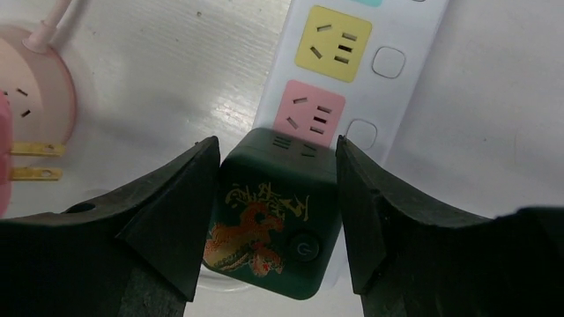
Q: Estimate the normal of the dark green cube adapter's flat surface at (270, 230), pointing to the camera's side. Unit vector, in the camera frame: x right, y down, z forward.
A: [-0.12, 0.29, -0.95]
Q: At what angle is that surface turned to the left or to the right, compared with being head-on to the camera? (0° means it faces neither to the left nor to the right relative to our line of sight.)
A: To the left by 10°
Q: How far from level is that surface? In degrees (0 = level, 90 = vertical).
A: 3°
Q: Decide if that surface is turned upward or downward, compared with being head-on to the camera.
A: Downward
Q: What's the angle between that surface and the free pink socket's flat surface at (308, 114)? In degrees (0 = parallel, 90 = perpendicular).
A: 2°
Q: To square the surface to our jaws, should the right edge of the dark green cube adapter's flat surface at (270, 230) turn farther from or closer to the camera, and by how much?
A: Turn it farther from the camera by 5°
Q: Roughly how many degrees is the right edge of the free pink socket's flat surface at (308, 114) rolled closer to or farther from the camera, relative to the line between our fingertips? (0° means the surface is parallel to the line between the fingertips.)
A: Closer to the camera by 6°
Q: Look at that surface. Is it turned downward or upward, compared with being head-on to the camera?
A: Downward
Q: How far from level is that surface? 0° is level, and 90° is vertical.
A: 1°
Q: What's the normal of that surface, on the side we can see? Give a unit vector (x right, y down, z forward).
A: [-0.14, 0.31, -0.94]
